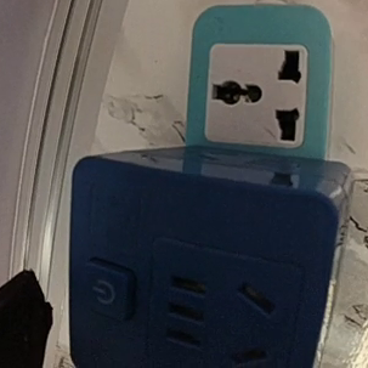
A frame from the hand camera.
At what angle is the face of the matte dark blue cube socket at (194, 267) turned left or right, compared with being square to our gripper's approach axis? Left by 21°
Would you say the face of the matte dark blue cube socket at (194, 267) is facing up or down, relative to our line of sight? Down
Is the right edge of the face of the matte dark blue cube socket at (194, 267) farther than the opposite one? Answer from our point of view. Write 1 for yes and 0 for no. 0
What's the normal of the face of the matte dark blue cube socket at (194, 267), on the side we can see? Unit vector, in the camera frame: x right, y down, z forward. [-0.39, 0.13, -0.91]
